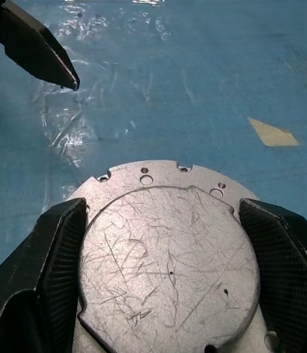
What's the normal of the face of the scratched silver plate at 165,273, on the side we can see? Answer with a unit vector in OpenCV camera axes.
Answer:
(0.06, -0.67, -0.74)
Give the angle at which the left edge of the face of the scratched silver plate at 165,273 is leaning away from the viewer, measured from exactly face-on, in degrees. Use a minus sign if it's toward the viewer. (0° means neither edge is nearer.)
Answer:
-6
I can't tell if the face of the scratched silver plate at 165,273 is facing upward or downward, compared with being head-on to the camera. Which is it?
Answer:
up
